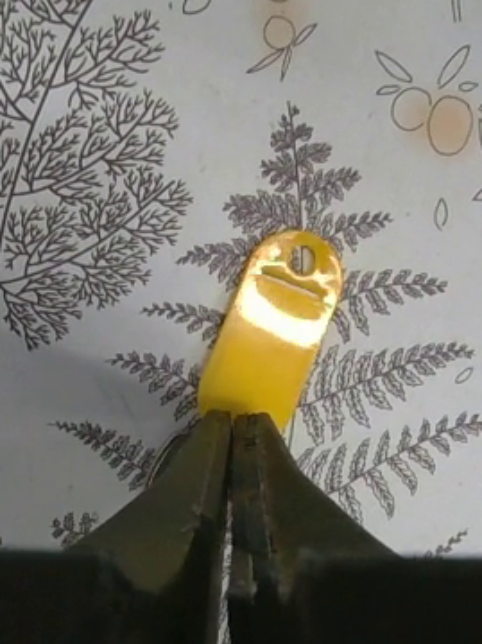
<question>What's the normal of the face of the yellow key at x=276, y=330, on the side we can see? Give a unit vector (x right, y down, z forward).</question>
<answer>x=0.15, y=0.09, z=-0.98</answer>
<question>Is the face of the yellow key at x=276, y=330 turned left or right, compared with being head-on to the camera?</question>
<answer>right</answer>
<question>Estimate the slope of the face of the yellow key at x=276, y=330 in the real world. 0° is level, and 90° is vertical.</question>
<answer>5 degrees</answer>
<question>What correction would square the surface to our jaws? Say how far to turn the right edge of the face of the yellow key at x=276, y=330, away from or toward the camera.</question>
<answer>turn it 9 degrees toward the camera</answer>
